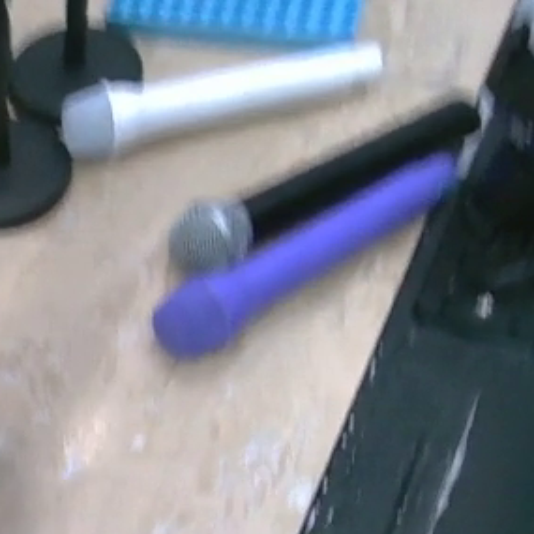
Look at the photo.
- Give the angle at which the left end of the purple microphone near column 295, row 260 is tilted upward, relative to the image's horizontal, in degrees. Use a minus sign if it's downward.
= -31
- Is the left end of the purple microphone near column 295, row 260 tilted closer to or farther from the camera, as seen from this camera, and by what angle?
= closer by 41°
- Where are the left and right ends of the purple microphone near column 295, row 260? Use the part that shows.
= column 159, row 341 and column 458, row 162
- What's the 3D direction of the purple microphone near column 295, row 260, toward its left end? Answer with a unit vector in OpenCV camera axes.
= [-0.68, 0.41, -0.61]
